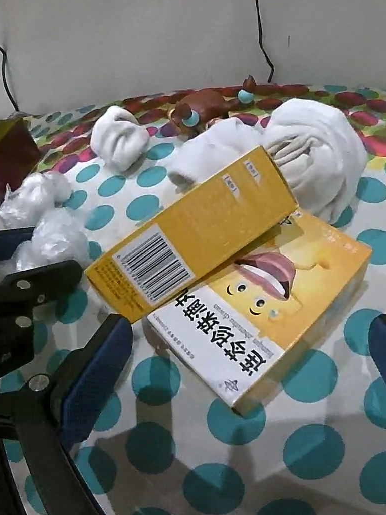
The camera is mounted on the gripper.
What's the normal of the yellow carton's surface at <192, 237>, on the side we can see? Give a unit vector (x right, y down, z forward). (0.05, 0.28, -0.96)
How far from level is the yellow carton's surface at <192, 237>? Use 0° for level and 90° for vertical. 55°
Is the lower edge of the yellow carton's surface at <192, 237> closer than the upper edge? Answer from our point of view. no
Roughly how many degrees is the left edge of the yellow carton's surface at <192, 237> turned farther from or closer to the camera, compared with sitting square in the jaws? closer by 13°
